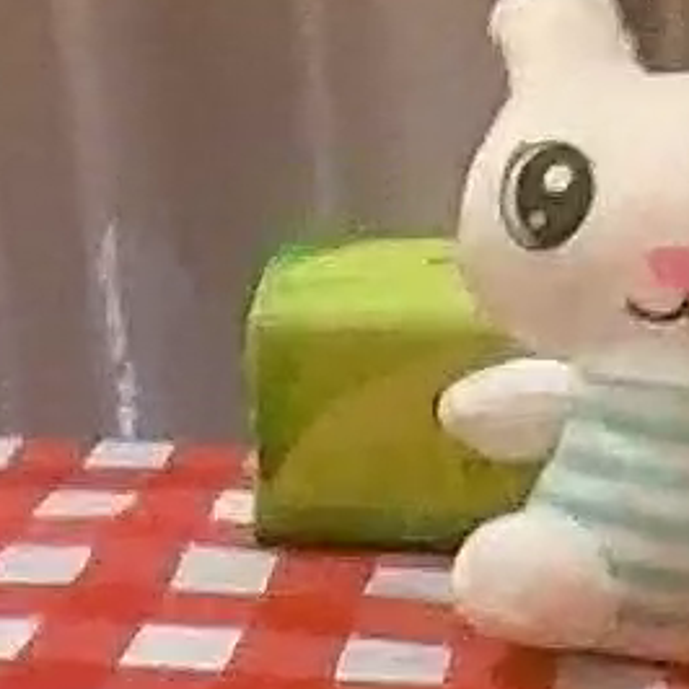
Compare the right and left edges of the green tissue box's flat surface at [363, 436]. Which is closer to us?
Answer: The right edge
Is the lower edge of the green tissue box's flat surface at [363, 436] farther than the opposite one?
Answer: Yep
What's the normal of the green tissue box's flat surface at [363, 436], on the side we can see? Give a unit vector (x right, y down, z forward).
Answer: [-0.20, 0.25, -0.95]
